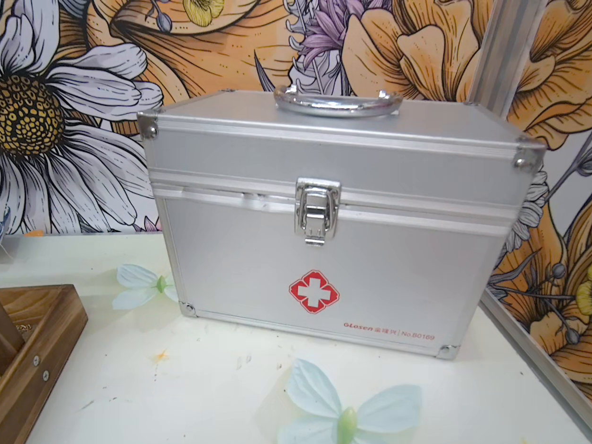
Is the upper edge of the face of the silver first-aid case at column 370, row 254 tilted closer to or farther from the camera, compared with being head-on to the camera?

closer

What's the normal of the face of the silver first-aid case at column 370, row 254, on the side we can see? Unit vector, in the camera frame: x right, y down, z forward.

[-0.21, 0.41, -0.89]

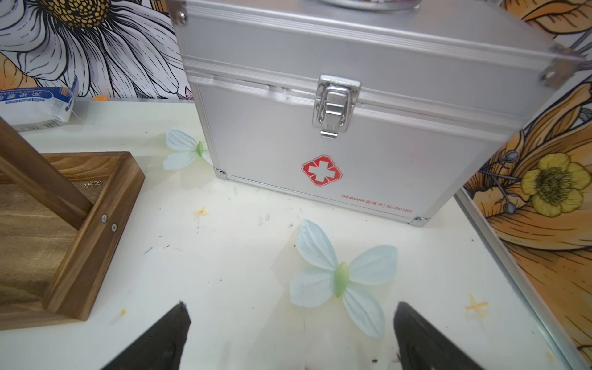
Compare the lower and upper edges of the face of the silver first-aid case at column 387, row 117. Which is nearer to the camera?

upper

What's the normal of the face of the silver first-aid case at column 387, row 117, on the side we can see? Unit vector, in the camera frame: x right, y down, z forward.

[-0.23, 0.72, -0.65]

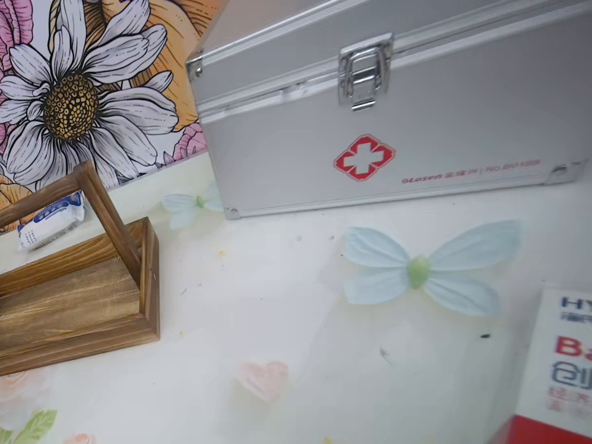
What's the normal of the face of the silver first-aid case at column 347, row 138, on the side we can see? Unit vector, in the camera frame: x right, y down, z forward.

[-0.09, 0.67, -0.73]

